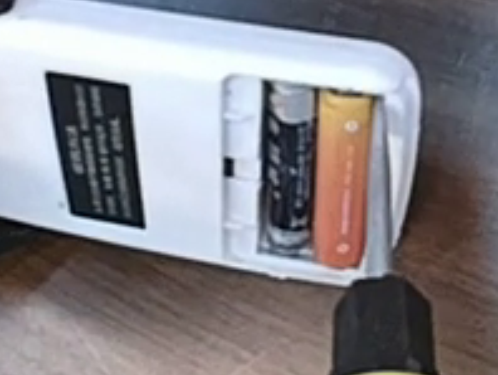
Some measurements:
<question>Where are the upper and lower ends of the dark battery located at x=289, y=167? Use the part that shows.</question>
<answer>x=293, y=82 and x=285, y=252</answer>
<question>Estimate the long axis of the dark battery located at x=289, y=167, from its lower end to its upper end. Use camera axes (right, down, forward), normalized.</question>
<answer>x=0.01, y=-0.76, z=-0.65</answer>
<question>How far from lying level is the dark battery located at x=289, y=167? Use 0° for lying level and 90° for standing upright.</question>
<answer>38 degrees</answer>
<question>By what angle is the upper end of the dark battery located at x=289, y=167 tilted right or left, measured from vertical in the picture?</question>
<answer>Right by 3 degrees</answer>
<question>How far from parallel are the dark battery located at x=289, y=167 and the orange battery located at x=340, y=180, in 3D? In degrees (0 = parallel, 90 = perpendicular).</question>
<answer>2 degrees</answer>
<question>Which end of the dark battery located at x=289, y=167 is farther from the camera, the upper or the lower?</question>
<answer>Lower</answer>
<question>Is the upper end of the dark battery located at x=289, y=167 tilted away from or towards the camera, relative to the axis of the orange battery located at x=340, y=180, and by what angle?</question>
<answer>0 degrees</answer>
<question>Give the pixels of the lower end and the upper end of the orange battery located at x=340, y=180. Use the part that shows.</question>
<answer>x=335, y=267 and x=346, y=93</answer>
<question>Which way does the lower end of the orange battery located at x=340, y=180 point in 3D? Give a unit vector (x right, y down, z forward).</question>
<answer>x=0.01, y=0.76, z=0.65</answer>
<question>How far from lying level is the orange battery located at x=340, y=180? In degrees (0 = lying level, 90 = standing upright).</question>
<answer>38 degrees</answer>
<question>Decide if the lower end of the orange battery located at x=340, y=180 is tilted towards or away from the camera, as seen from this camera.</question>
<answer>Away</answer>
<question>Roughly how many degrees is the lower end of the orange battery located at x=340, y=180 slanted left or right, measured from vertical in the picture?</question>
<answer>Left by 3 degrees</answer>
